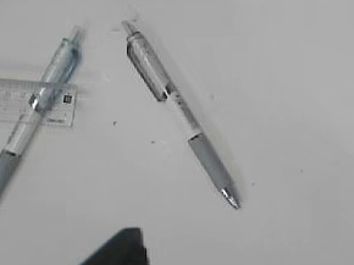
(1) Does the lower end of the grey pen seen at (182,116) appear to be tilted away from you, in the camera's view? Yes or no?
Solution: No.
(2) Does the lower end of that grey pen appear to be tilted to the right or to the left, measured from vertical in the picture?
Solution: To the right.
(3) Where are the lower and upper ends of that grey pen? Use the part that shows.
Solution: (241,206) and (121,23)
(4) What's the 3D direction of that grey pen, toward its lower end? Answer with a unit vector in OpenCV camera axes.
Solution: (0.52, 0.82, -0.22)
